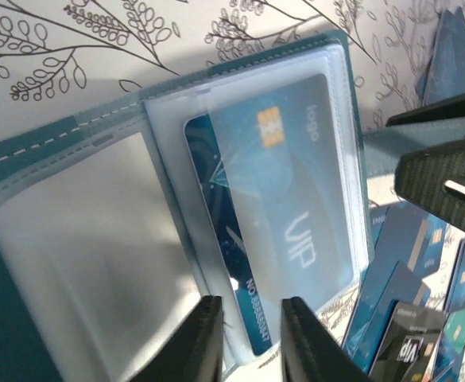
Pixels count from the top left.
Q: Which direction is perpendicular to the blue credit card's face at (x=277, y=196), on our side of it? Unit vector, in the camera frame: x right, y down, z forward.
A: x=0.55, y=0.20, z=-0.81
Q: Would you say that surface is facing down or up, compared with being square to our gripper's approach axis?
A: Up
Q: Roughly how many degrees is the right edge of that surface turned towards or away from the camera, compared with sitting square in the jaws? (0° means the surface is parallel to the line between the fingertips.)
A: 37 deg away from the camera
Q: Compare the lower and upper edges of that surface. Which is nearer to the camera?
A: The upper edge
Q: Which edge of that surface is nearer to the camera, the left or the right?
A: The left edge
